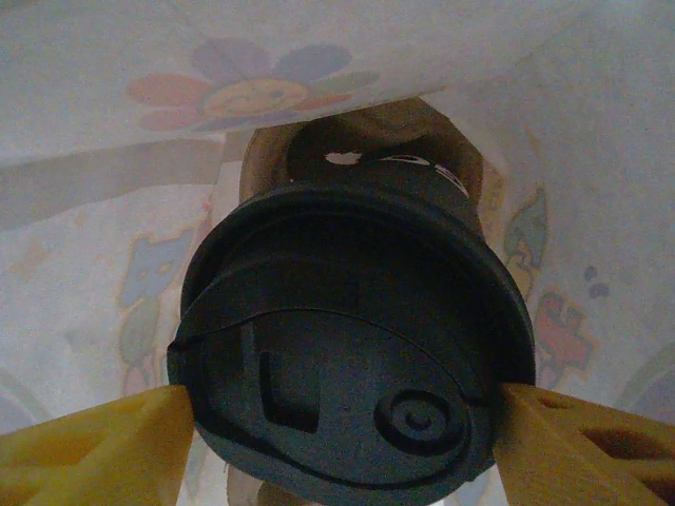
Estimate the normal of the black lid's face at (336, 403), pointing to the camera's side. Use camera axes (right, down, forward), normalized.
(-0.19, 0.36, -0.91)
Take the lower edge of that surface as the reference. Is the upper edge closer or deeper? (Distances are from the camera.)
closer
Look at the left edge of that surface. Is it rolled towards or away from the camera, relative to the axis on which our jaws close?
away
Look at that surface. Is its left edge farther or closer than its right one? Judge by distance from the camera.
farther
